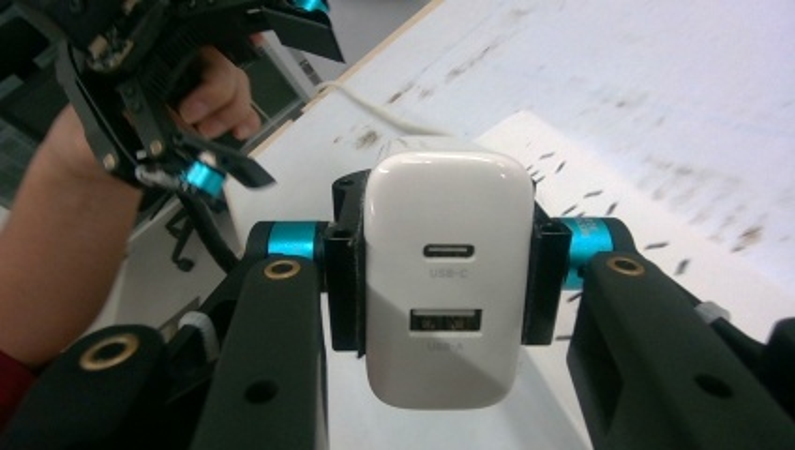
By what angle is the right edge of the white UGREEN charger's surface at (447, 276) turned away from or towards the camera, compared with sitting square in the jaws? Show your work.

Normal (right, down, forward): x=0.01, y=0.22, z=-0.98
Line between the fingertips: x=1.00, y=0.01, z=0.01
Result: 0°.

